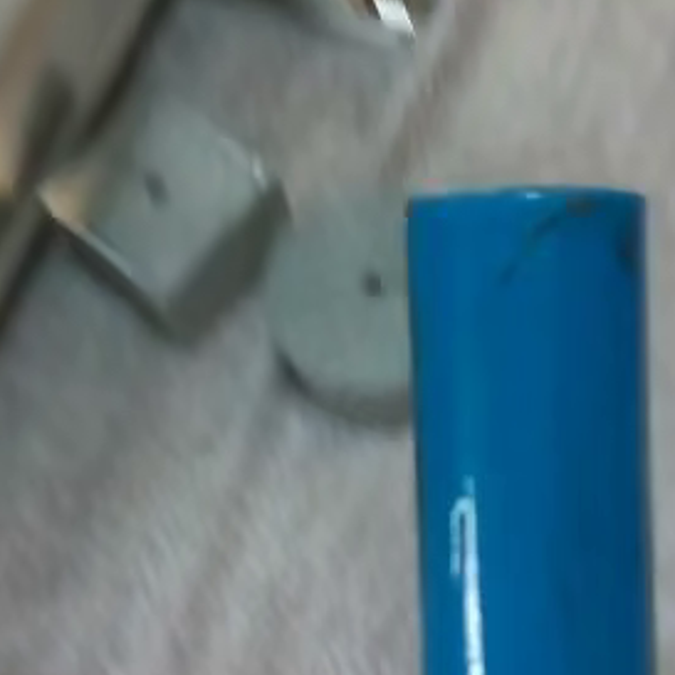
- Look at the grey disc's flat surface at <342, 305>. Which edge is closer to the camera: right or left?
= Right
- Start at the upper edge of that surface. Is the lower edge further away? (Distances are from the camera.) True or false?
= False
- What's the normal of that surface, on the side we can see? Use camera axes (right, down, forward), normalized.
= x=-0.22, y=-0.36, z=-0.91
